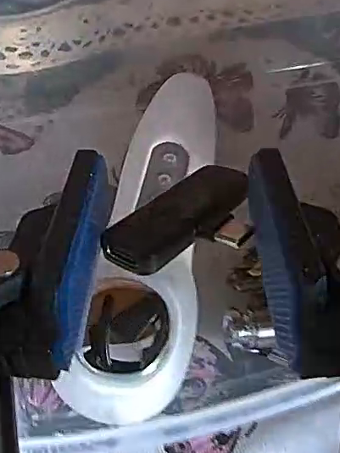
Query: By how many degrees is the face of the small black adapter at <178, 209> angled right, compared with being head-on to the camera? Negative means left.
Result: -2
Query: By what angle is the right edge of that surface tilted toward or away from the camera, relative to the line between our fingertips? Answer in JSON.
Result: {"direction": "toward", "degrees": 2}
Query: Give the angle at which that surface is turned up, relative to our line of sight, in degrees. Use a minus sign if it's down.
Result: 37
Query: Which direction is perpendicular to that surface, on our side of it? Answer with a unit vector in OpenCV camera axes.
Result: (-0.04, -0.58, -0.82)
